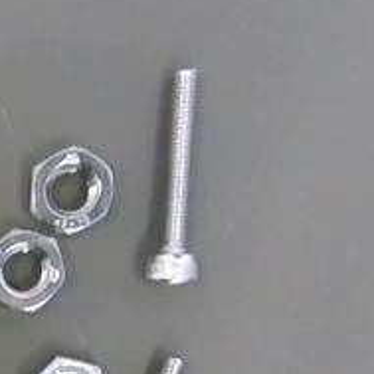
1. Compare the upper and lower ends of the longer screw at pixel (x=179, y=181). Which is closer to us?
lower
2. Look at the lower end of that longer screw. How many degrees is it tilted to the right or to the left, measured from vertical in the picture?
left by 4 degrees
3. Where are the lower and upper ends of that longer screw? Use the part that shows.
(x=172, y=284) and (x=186, y=71)
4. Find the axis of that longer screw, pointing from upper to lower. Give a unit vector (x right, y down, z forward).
(-0.01, 0.99, -0.15)
